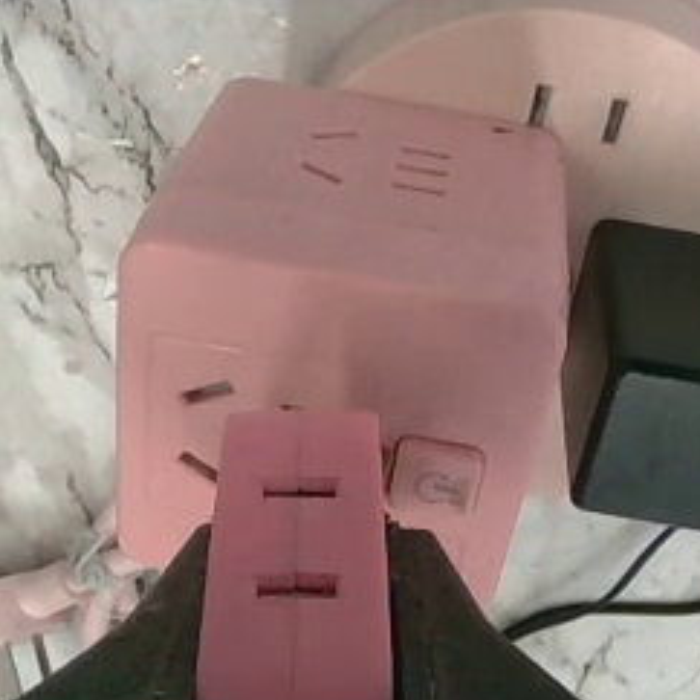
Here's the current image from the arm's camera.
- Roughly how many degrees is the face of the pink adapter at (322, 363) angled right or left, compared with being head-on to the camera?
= Left by 11 degrees.
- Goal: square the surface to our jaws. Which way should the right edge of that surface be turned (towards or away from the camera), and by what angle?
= Turn it away from the camera by 7 degrees.
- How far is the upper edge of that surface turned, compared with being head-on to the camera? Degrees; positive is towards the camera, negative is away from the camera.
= 33
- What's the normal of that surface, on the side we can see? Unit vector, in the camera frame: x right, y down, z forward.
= [-0.14, 0.53, -0.83]
